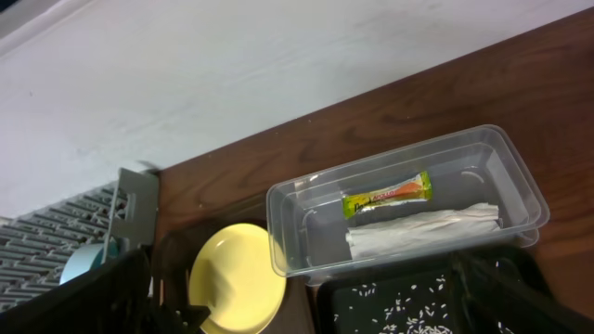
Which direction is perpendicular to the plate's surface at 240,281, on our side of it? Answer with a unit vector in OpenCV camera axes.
x=-0.38, y=-0.41, z=-0.83
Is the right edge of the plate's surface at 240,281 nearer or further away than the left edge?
Nearer
